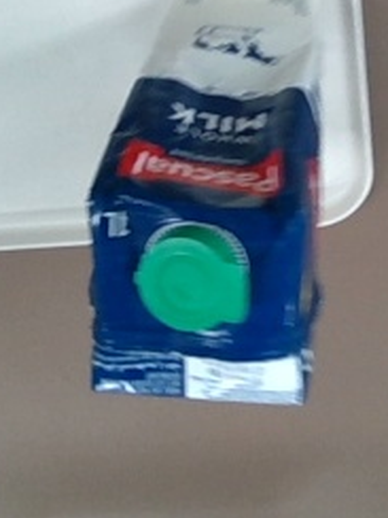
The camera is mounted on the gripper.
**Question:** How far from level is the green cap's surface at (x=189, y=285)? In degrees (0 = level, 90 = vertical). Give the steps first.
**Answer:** Normal (right, down, forward): [-0.20, 0.39, -0.90]
Up: [-0.12, 0.59, -0.80]
Result: 14°.

